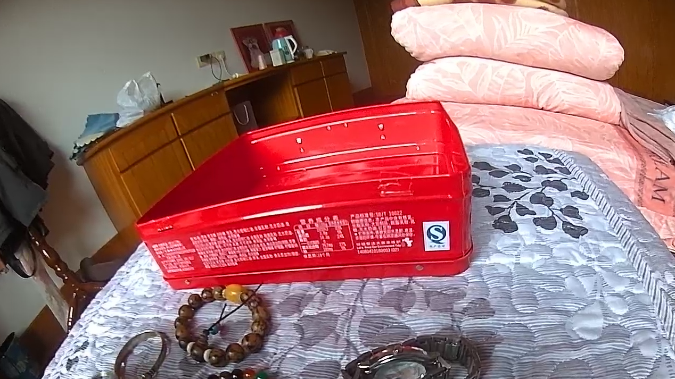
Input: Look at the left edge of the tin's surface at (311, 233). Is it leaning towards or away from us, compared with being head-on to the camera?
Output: Away
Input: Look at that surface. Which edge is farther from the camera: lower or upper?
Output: Lower
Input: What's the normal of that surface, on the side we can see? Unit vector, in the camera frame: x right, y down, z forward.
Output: [-0.19, 0.43, -0.88]
